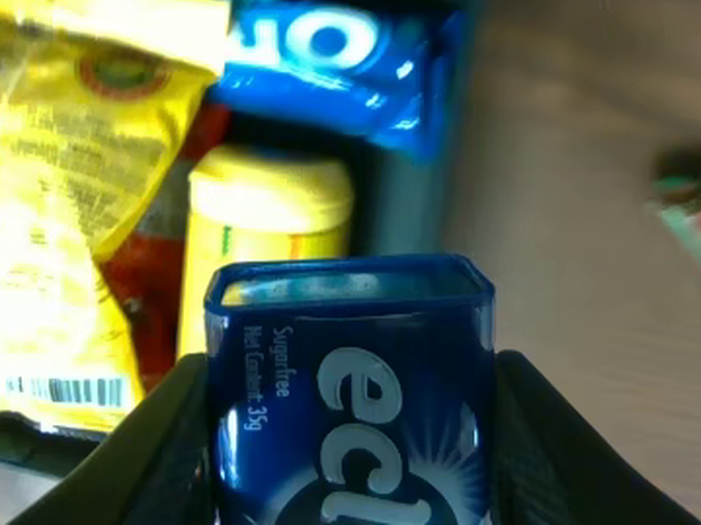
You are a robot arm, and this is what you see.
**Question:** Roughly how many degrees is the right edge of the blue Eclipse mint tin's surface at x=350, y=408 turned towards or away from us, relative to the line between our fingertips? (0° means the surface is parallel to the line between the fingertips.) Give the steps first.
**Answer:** Normal (right, down, forward): x=0.04, y=0.18, z=-0.98
Line between the fingertips: x=1.00, y=0.01, z=0.01
Result: 2° away.

